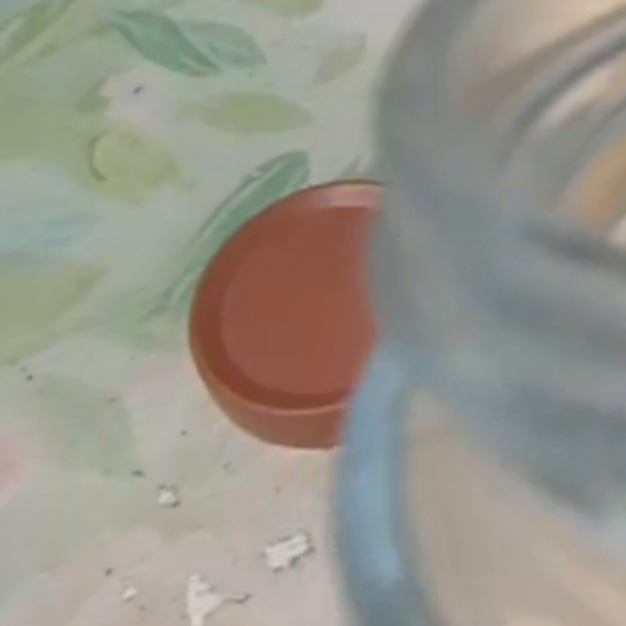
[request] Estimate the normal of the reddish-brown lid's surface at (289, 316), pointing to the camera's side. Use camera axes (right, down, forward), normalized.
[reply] x=-0.41, y=-0.40, z=-0.82
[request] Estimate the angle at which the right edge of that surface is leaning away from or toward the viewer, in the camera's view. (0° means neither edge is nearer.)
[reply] toward by 27 degrees
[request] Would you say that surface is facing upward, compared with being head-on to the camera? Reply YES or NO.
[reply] YES
